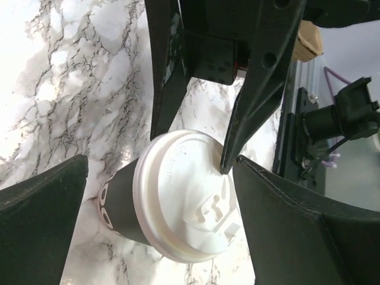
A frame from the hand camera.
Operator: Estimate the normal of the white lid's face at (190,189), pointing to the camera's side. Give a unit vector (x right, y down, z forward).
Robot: [0.66, -0.30, -0.69]
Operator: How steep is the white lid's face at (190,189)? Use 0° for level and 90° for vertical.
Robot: 4°
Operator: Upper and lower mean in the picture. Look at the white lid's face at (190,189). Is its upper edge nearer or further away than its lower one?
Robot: Further away
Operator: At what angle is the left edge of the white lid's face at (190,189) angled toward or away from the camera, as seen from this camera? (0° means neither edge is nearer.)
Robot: 42° toward the camera
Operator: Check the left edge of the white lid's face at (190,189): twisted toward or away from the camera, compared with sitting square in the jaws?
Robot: Toward the camera
